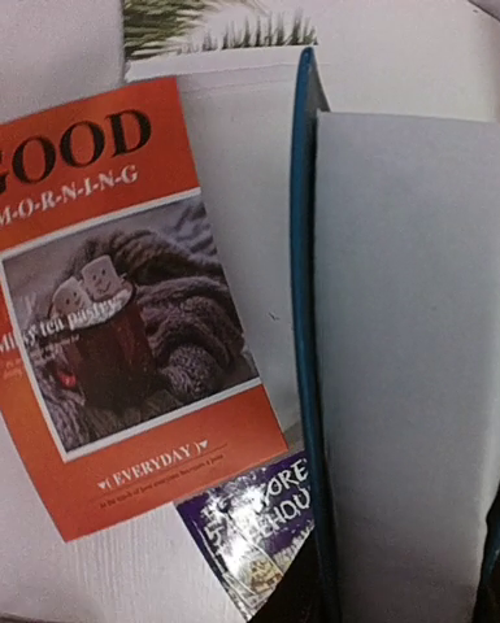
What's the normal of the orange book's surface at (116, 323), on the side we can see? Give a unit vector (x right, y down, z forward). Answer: (0.19, -0.02, -0.98)
